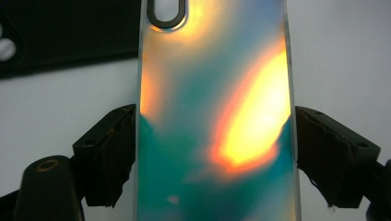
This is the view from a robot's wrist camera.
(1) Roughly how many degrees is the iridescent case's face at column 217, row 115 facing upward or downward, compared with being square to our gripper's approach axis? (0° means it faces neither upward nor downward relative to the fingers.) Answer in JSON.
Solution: {"direction": "up", "degrees": 26}
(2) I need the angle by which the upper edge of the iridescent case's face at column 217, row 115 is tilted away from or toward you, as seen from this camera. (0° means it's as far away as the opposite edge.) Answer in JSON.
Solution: {"direction": "away", "degrees": 7}
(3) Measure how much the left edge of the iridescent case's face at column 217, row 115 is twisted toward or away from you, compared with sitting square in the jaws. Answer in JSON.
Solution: {"direction": "none", "degrees": 0}
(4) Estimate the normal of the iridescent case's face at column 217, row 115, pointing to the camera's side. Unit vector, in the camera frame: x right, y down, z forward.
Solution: (0.00, -0.15, -0.99)
